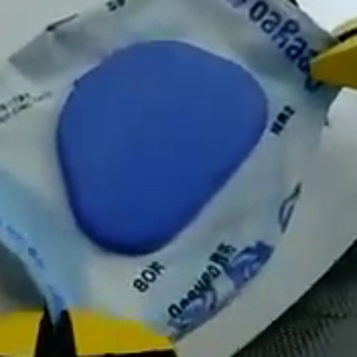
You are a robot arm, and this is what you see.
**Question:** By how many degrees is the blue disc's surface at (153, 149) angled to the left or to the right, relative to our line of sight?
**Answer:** 28 deg right.

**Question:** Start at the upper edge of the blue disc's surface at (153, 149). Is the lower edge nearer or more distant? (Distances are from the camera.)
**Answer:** Nearer.

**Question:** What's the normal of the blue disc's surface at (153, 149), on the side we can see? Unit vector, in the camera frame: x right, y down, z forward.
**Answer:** (0.48, -0.34, -0.81)

